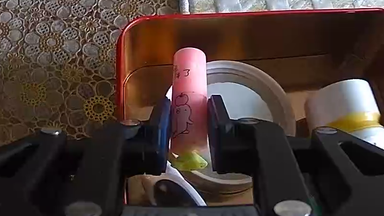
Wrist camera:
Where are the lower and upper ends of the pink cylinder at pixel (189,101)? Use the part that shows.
(191,154) and (188,48)
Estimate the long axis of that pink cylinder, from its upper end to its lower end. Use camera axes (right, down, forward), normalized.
[0.03, 0.89, -0.45]
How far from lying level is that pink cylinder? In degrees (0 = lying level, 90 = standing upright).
1°
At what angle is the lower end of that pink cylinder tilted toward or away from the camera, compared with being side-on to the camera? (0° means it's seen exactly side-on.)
Toward the camera by 28°
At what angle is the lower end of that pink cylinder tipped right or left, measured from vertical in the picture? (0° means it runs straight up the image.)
Right by 2°
